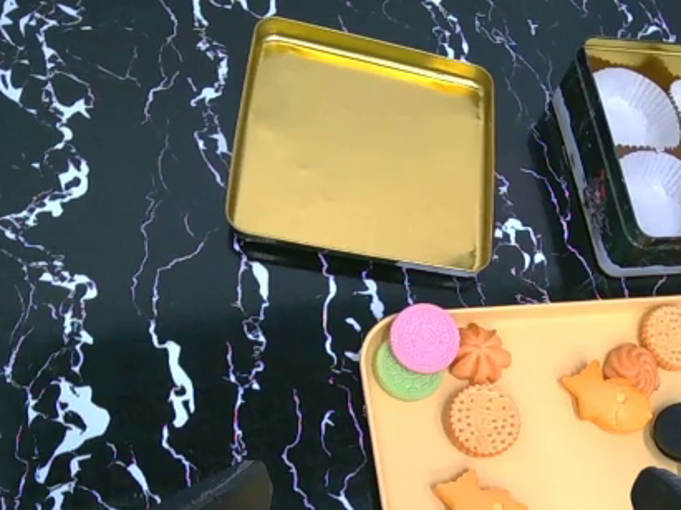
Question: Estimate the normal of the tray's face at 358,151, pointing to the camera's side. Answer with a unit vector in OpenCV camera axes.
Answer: [0.11, -0.48, -0.87]

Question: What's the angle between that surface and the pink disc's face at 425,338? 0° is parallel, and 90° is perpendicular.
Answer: 7 degrees

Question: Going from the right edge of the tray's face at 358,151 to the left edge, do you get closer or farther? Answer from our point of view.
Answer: Closer

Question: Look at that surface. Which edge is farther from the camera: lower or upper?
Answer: The upper edge

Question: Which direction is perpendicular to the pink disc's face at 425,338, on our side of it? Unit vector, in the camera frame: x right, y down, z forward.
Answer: [0.08, -0.38, -0.92]

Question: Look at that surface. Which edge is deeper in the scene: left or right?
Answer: The right edge

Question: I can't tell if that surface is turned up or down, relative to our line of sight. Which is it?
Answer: Up

